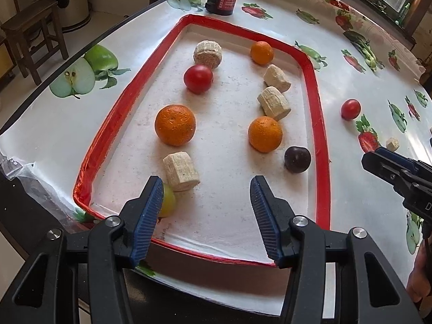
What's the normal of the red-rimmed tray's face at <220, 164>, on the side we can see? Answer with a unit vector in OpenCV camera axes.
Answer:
[0.23, -0.42, -0.88]
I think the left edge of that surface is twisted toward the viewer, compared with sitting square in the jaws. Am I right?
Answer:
Yes
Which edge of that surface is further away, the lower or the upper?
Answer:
The upper edge
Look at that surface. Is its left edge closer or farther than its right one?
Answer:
Closer
